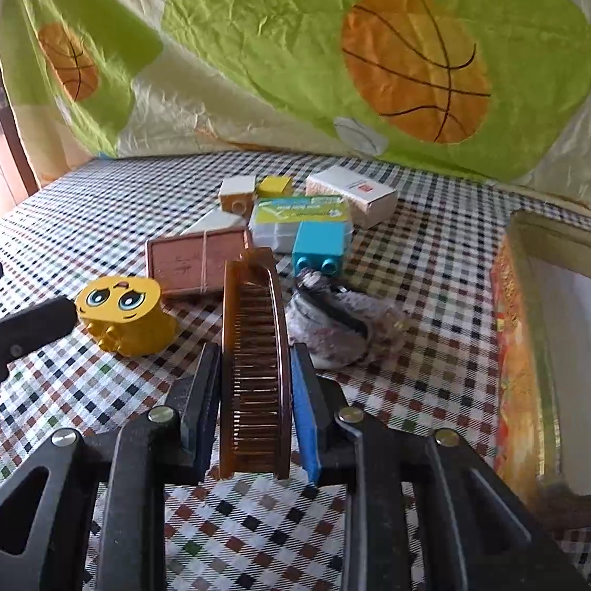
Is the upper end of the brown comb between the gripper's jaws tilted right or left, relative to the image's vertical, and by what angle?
Left by 1°
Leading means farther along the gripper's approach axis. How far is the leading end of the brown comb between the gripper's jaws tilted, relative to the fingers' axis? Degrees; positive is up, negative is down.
38
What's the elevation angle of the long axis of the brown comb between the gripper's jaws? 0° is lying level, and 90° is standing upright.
14°
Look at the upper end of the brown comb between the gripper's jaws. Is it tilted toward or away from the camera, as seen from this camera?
Away from the camera
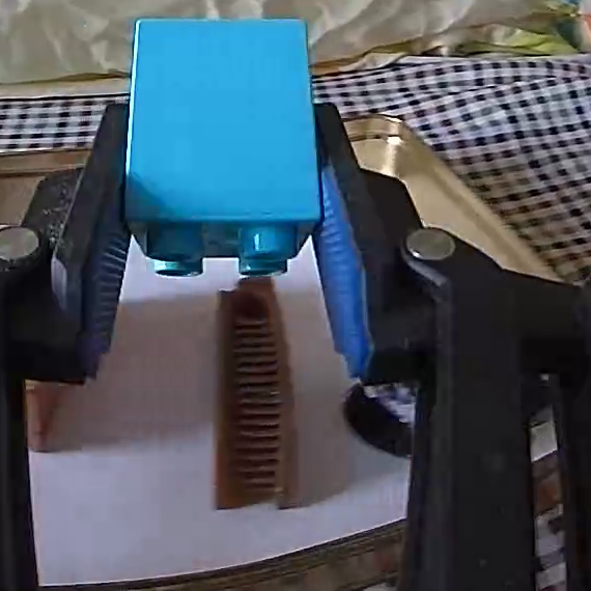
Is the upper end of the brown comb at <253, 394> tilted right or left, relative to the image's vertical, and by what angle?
Left by 1°
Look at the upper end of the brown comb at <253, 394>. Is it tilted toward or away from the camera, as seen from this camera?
Away from the camera
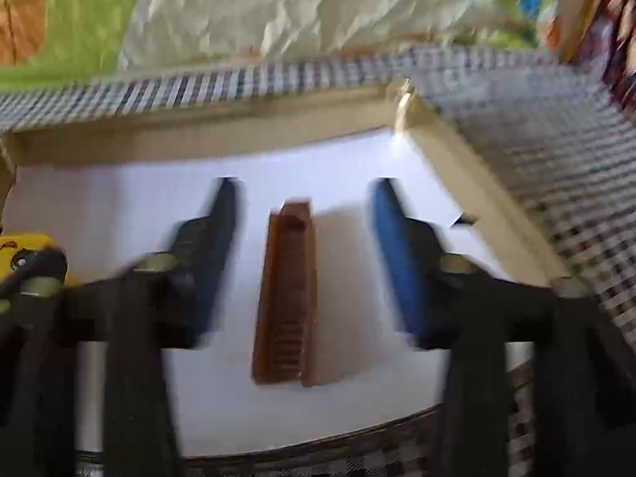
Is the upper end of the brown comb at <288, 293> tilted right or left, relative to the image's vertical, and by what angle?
Right by 2°
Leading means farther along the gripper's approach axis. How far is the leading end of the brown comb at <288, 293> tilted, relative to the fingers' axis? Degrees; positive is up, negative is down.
15
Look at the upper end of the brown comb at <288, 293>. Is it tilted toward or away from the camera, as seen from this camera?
Away from the camera
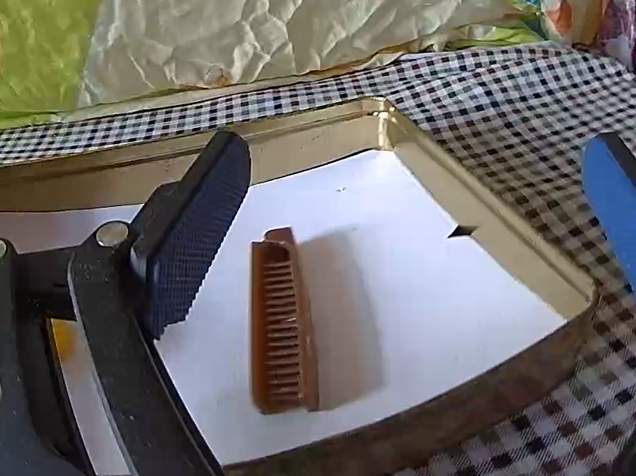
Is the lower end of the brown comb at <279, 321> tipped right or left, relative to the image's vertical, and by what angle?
Right by 4°
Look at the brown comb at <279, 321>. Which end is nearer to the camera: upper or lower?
The lower end
